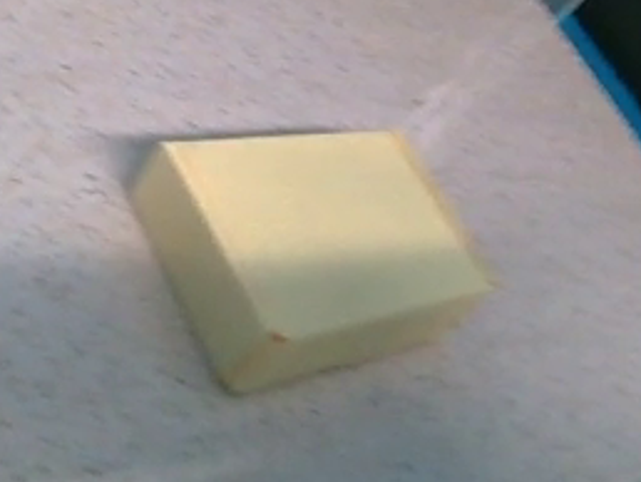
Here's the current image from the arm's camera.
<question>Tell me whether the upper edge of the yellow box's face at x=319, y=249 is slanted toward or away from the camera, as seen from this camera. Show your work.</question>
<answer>Normal (right, down, forward): x=0.53, y=-0.56, z=-0.64
Result: away</answer>
